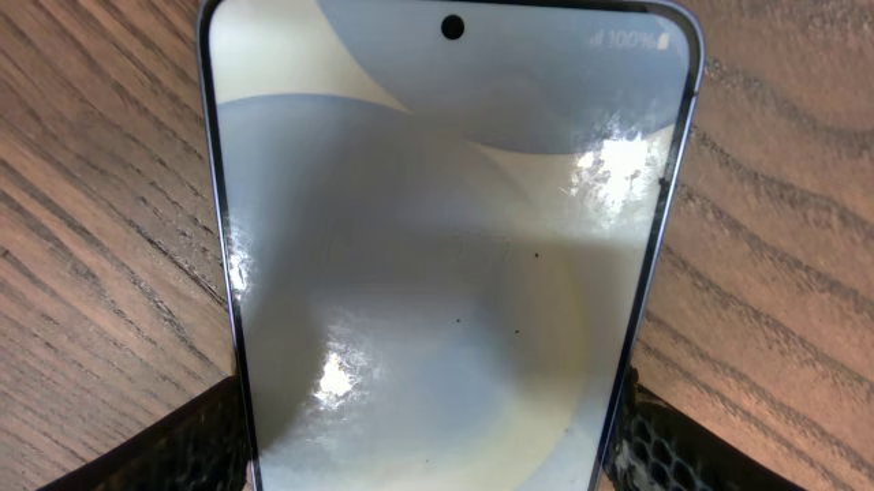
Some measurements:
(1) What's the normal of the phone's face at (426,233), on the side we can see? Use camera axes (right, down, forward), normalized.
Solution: [-0.02, 0.35, -0.94]
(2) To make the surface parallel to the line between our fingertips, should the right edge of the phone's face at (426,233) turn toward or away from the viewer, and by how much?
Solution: Turn it 1 deg away from the viewer.
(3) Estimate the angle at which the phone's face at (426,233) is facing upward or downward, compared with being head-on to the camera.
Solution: 19 deg down.
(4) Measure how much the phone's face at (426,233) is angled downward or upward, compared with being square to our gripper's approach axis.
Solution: 6 deg up.
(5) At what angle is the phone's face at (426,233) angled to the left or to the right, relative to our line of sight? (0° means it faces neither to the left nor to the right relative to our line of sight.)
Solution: 3 deg left.
